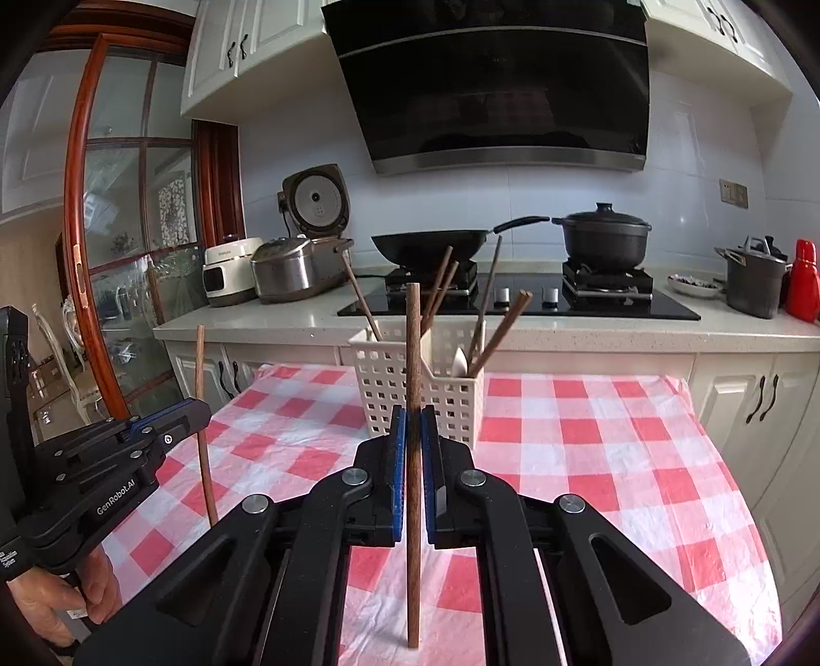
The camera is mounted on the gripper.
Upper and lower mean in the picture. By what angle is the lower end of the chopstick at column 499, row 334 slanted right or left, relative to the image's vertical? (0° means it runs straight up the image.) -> 34 deg left.
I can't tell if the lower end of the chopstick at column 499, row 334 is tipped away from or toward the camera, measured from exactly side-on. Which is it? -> Away from the camera.
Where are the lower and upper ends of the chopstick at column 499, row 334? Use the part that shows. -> column 470, row 377 and column 528, row 290
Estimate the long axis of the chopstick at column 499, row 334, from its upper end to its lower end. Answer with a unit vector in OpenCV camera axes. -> (-0.19, 0.60, 0.78)
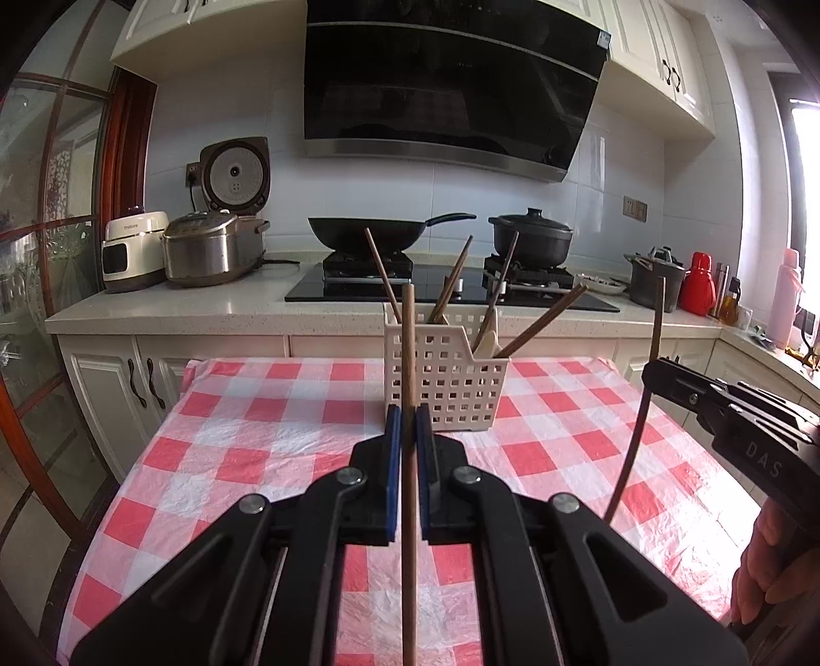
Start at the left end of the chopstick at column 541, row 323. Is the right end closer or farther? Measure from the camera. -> Closer.
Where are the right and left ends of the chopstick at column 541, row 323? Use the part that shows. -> column 584, row 285 and column 496, row 360
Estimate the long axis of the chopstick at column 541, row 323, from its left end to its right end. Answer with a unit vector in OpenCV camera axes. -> (0.51, -0.58, -0.63)
